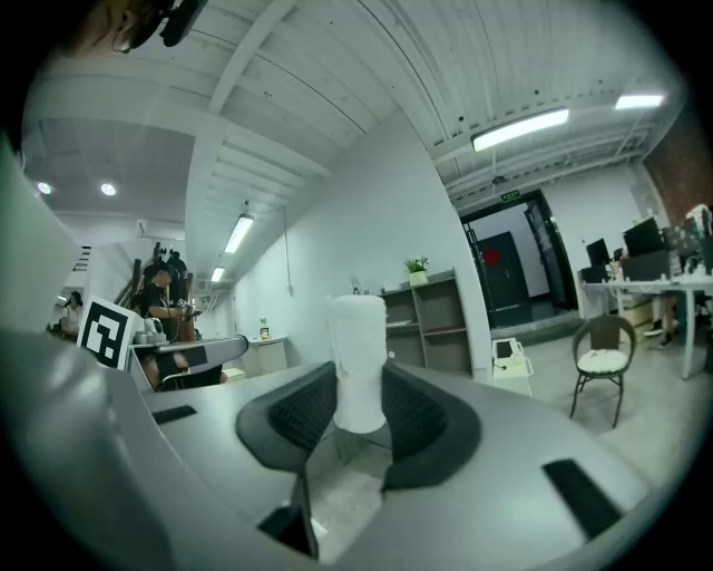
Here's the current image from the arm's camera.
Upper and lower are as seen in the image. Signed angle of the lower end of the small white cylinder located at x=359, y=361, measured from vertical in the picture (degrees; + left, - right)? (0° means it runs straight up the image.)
-1
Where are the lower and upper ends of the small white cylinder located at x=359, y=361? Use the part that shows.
x=360, y=433 and x=359, y=295
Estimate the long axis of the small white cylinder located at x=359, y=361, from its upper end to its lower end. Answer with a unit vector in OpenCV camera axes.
(0.01, 1.00, -0.07)
